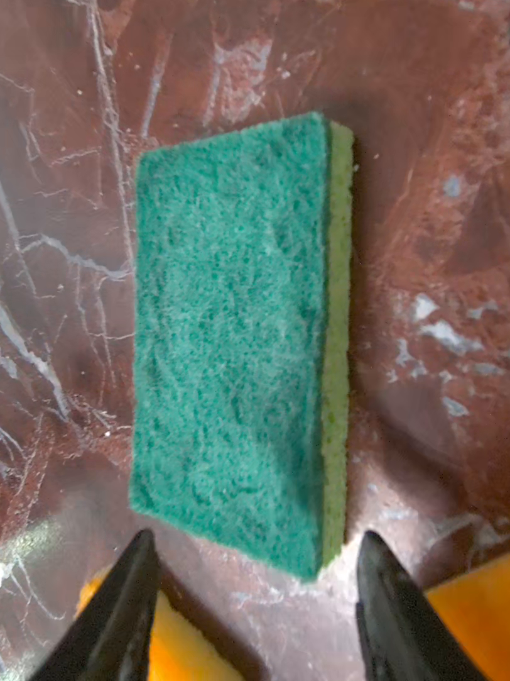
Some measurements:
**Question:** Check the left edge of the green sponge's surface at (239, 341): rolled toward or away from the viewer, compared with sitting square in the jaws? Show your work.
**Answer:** Normal (right, down, forward): [-0.53, 0.04, -0.85]
Line between the fingertips: [1.00, 0.00, 0.02]
Result: Away

